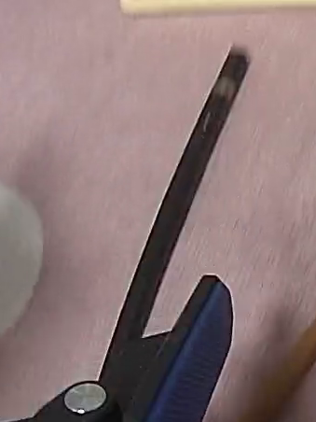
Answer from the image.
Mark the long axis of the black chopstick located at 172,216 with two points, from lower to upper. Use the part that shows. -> 110,385 and 244,49
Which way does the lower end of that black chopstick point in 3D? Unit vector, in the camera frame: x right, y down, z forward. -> [-0.36, 0.84, -0.40]
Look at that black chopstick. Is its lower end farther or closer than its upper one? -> closer
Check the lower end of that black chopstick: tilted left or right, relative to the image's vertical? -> left
